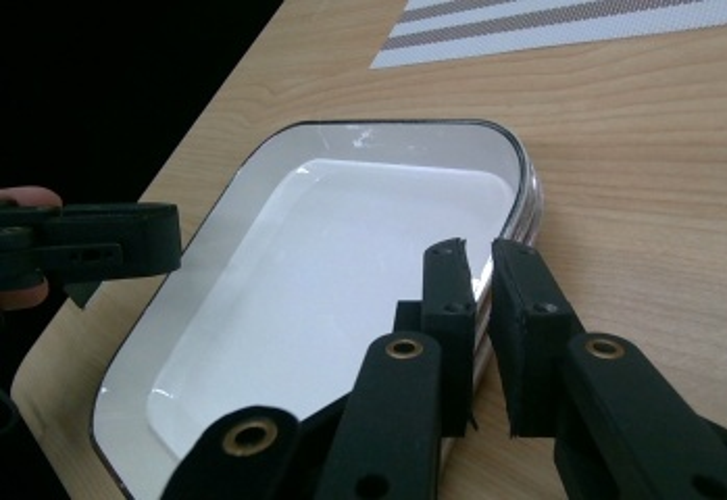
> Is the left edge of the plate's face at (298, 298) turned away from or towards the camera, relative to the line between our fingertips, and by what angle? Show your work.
Normal (right, down, forward): [-0.57, -0.46, -0.68]
Line between the fingertips: [0.99, 0.01, -0.16]
Result: 27 degrees away.
